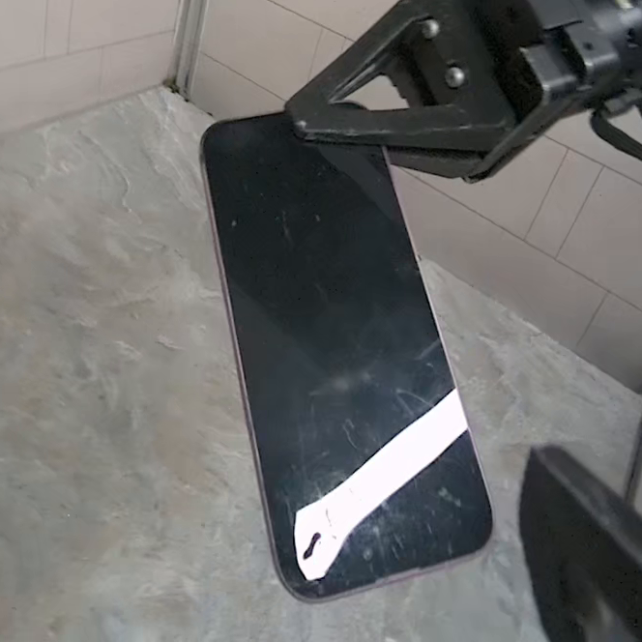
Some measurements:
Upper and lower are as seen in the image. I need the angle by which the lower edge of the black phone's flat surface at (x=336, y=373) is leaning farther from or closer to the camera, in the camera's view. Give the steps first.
Normal (right, down, forward): (0.22, -0.20, -0.96)
Result: 8° closer.
